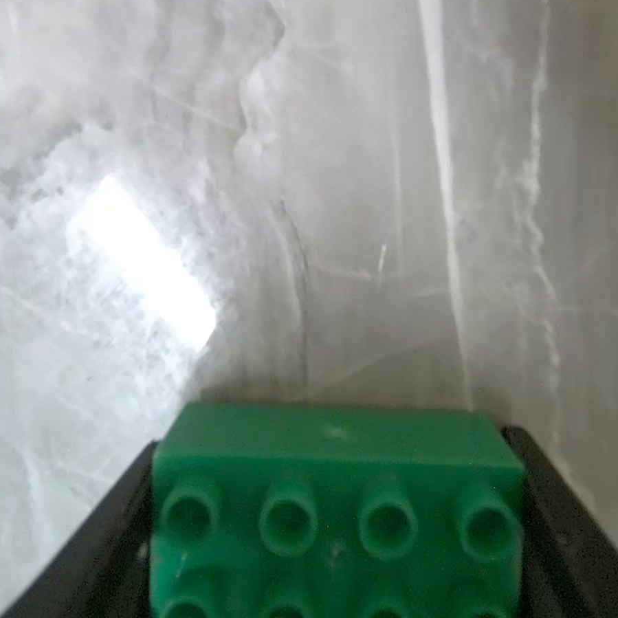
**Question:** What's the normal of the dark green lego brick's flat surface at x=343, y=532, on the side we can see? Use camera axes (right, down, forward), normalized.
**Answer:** [-0.02, 0.16, -0.99]

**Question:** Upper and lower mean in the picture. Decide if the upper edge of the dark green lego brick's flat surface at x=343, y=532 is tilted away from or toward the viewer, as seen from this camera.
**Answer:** Toward

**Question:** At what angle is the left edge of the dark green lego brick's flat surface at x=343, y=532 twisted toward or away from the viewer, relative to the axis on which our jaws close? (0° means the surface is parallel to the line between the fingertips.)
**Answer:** 1 degree away

